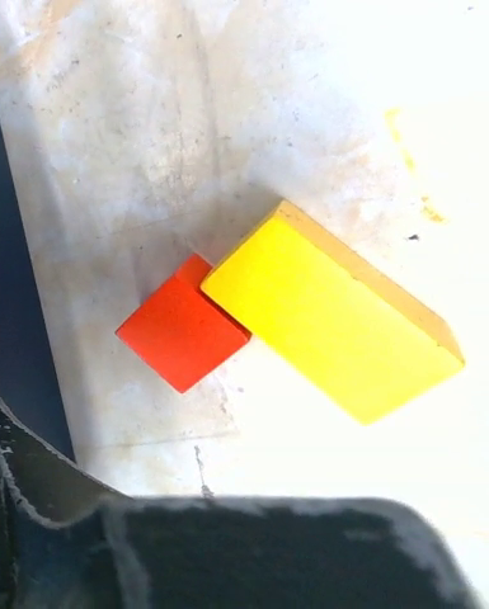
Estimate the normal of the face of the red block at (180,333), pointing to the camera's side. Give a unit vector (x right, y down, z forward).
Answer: (-0.11, 0.29, -0.95)
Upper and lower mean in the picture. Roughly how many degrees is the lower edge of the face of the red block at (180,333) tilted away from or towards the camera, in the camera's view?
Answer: 20 degrees away.
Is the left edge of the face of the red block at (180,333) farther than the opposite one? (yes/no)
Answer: Yes.
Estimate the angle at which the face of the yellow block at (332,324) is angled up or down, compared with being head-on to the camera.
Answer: 19 degrees down.
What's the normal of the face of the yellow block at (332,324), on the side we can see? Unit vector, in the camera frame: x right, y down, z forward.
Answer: (-0.10, 0.30, -0.95)
